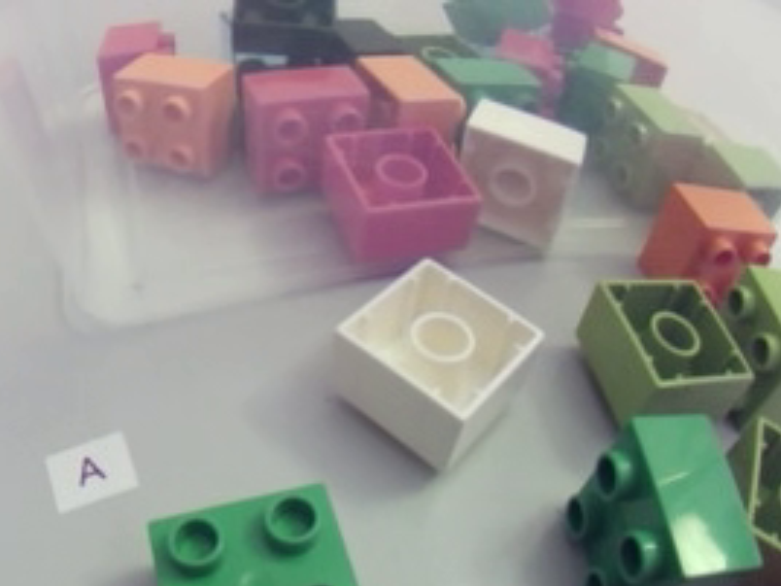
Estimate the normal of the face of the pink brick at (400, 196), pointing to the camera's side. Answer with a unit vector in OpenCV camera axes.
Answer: (0.31, 0.74, -0.60)
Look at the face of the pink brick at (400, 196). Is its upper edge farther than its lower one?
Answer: no
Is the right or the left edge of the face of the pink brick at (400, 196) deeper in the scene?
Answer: the right edge
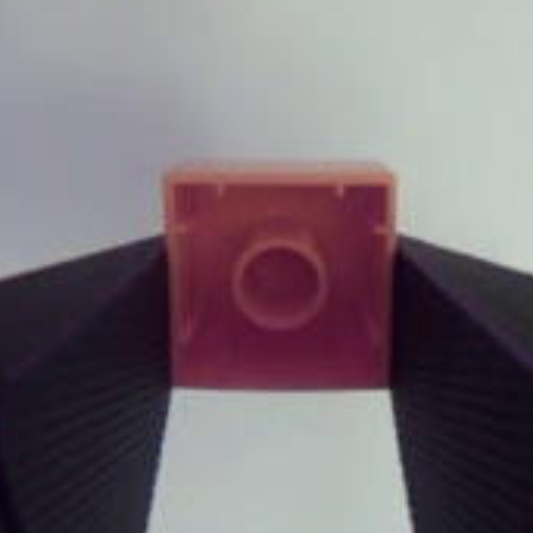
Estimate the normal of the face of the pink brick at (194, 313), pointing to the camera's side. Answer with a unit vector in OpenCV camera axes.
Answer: (-0.07, 0.25, -0.97)
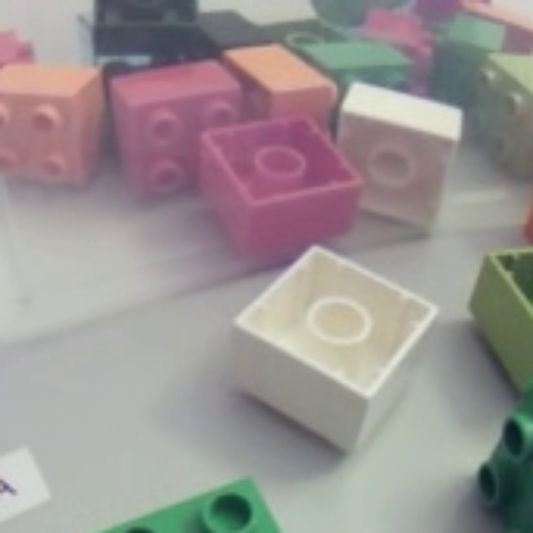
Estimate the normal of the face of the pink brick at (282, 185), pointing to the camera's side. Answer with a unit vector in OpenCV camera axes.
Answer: (0.39, 0.68, -0.62)
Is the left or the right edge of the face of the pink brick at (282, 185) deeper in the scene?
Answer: the right edge
